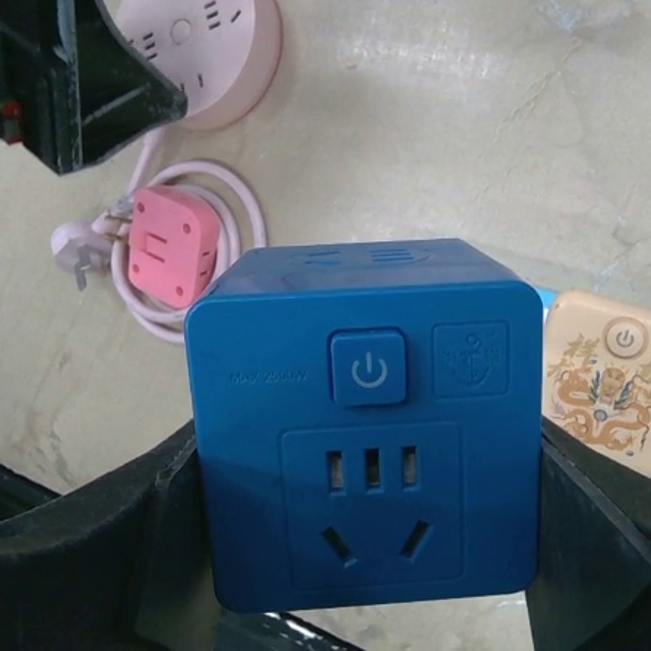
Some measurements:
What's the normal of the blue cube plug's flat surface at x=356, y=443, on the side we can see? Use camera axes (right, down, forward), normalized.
(-0.02, 0.20, -0.98)

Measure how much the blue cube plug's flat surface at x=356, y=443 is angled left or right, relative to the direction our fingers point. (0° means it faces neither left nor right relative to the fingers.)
Right by 5°

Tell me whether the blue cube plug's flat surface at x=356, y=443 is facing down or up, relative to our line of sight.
Down

